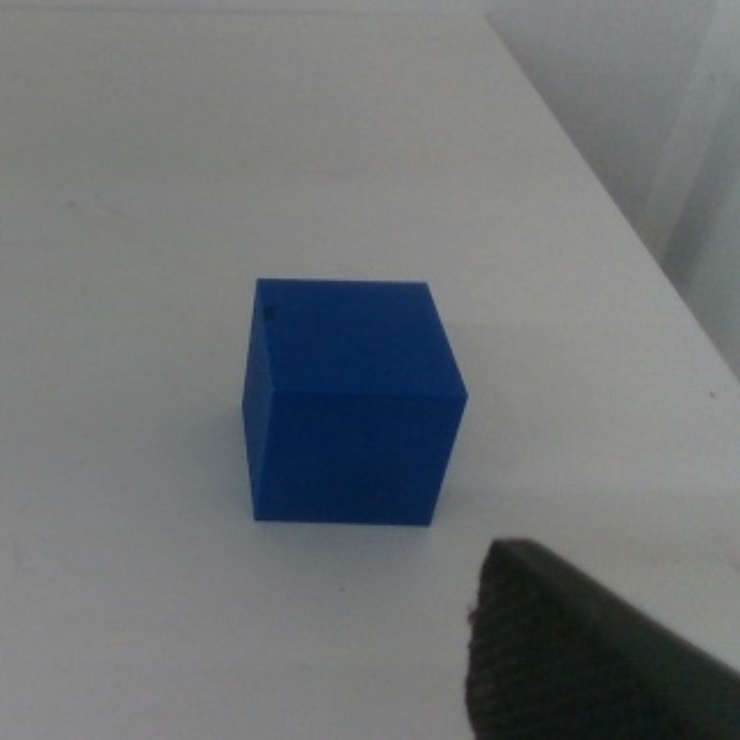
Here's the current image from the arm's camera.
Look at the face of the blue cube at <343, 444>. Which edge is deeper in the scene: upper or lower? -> lower
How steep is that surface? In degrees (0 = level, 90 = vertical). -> 87°
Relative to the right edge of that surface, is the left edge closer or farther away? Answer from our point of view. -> closer
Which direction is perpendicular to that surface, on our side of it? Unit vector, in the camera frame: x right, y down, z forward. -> (0.14, 0.69, -0.71)
